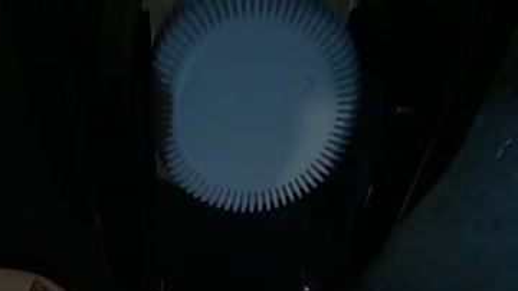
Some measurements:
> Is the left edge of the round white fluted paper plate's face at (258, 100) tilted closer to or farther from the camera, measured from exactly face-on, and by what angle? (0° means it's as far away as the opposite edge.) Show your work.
Normal (right, down, forward): (0.03, 0.32, -0.95)
Result: closer to the camera by 2°
